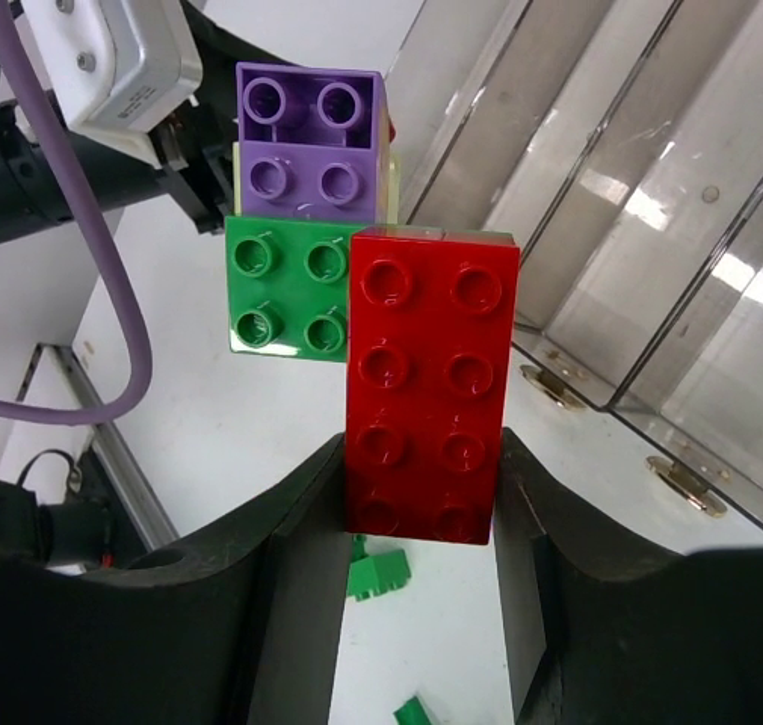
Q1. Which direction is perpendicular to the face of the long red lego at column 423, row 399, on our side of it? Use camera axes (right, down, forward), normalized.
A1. (-0.14, 0.25, -0.96)

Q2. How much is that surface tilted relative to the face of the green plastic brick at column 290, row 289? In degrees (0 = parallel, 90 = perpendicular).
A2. 2°

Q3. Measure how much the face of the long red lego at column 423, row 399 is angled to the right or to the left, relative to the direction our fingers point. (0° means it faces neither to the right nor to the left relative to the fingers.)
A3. to the left by 3°

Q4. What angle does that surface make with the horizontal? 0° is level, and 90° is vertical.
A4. 40°

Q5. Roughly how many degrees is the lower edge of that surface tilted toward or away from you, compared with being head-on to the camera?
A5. away from me by 18°

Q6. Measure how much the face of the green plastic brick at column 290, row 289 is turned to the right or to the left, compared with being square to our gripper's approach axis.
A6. to the left by 5°

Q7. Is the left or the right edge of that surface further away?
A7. the left edge

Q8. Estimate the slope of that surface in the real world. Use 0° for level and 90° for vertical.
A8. 38°

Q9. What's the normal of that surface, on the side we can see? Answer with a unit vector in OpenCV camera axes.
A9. (-0.18, 0.24, -0.95)

